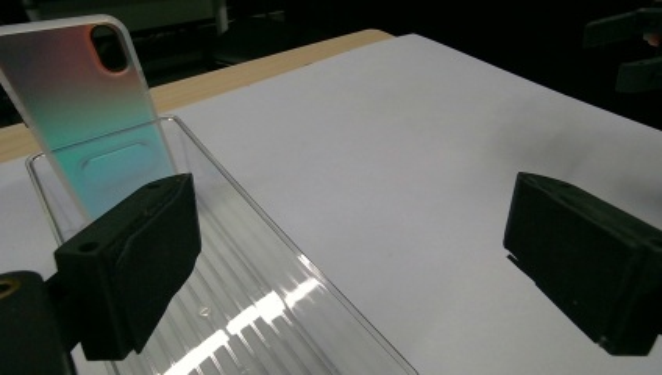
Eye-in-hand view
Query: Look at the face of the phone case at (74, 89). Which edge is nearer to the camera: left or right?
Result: The left edge.
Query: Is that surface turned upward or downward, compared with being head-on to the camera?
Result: Downward.
